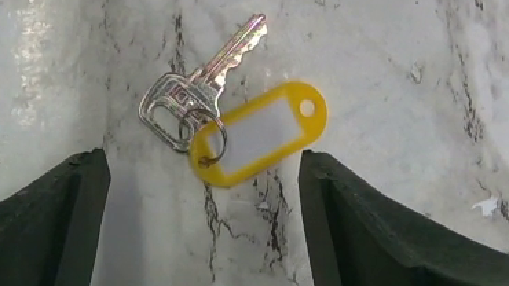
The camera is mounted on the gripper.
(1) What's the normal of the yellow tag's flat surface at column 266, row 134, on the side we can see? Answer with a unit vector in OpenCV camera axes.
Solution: x=0.23, y=0.02, z=-0.97
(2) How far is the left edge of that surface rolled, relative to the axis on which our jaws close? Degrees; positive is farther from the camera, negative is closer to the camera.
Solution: -10
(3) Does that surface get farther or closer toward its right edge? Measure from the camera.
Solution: Farther
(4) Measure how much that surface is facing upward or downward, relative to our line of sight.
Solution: 0 deg
